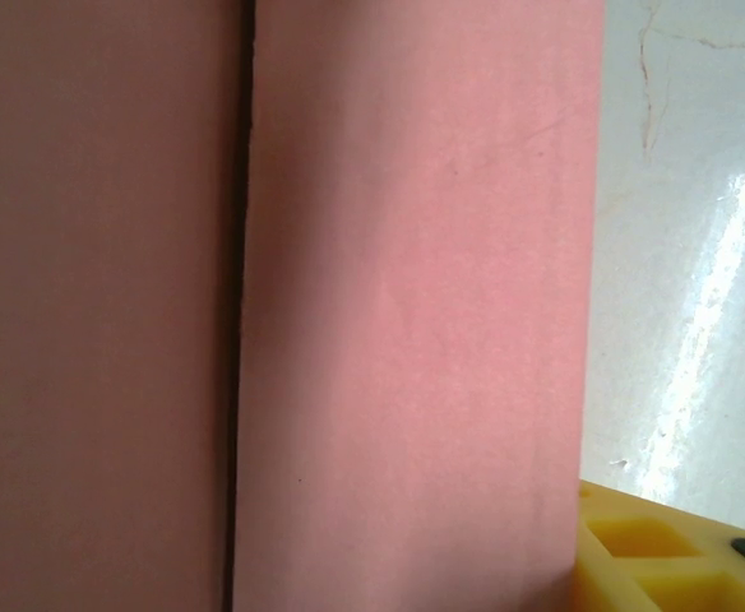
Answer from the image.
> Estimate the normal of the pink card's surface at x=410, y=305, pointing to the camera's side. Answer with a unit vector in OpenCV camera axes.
x=0.04, y=0.05, z=-1.00
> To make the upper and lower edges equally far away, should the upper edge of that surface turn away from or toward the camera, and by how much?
Turn it away from the camera by 3°.
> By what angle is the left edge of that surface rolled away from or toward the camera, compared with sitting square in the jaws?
Toward by 3°.
